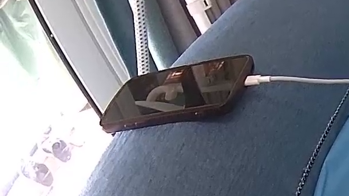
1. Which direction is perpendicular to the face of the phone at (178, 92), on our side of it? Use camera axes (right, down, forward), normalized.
x=-0.43, y=-0.76, z=-0.50
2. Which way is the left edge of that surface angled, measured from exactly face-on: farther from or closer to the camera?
Farther.
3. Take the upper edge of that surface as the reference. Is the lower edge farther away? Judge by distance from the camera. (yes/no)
No.
